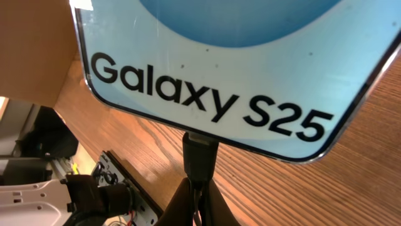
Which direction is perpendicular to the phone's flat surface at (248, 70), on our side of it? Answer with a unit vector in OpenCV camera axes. (-0.25, 0.45, -0.86)
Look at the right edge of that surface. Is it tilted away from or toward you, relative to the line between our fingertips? Toward me
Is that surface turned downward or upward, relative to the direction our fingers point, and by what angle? Downward by 3 degrees
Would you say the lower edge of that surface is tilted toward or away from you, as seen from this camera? Away from me
